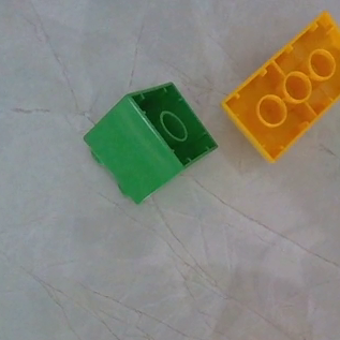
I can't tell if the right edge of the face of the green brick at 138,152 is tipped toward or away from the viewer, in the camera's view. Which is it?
Toward
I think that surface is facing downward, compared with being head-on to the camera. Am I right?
Yes
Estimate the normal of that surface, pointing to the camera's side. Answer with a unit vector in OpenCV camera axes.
x=-0.52, y=0.29, z=-0.80
